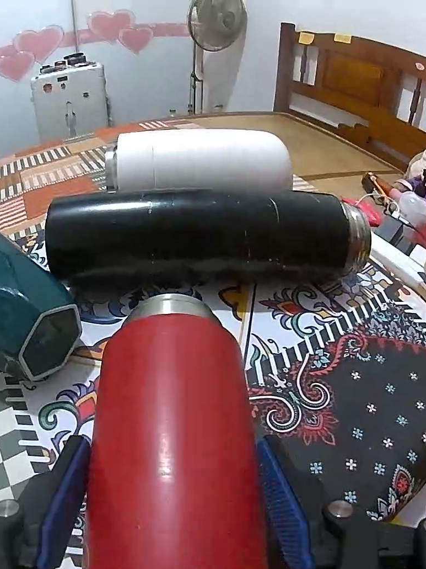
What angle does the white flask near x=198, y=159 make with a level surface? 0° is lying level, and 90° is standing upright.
1°.

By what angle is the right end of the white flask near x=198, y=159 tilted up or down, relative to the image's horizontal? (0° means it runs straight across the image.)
0°.

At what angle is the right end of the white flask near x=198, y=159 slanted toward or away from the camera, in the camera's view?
Away by 6°.

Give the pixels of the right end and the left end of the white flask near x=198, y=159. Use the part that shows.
x=292, y=164 and x=105, y=165

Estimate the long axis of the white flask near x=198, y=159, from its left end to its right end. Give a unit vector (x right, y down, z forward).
(0.99, -0.04, 0.13)

